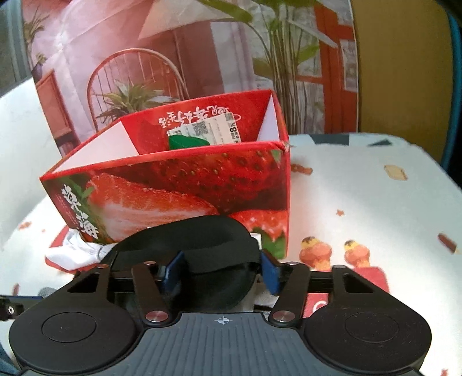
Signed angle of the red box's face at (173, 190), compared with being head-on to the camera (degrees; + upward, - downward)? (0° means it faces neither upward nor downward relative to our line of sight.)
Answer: -38
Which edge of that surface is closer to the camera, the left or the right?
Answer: Right
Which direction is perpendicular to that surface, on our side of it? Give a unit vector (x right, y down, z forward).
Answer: [-0.15, 0.56, -0.81]
